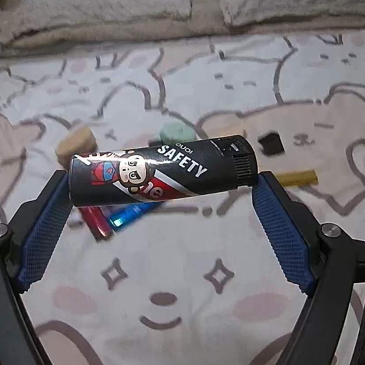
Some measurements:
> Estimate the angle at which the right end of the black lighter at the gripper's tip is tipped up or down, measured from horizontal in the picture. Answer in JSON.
{"direction": "up", "degrees": 8}
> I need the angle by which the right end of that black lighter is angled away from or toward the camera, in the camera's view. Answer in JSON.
{"direction": "away", "degrees": 1}
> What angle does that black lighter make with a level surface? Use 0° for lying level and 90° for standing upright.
3°
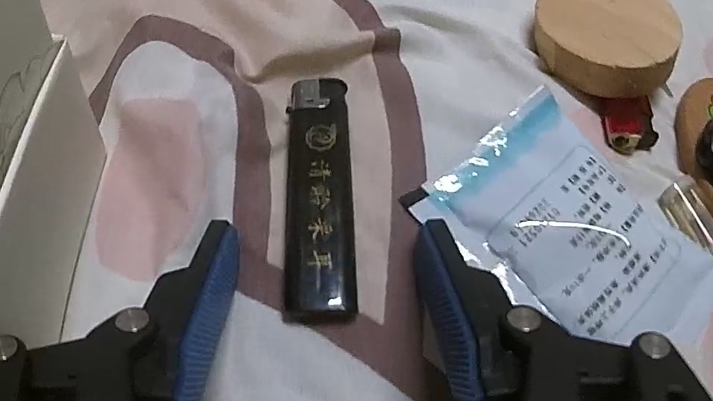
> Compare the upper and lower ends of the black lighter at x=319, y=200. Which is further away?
the upper end
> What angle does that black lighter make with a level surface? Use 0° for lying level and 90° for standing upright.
2°
